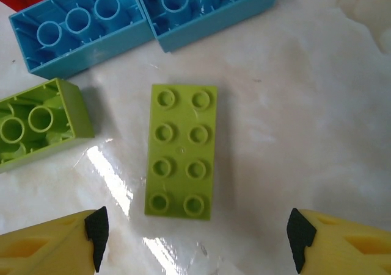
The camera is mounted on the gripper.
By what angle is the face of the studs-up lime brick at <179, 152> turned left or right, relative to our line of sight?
Left by 7°.

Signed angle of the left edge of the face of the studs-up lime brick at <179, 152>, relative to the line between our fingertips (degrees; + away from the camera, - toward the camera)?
4

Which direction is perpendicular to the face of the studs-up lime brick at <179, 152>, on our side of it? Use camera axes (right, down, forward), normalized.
x=-0.06, y=-0.03, z=-1.00

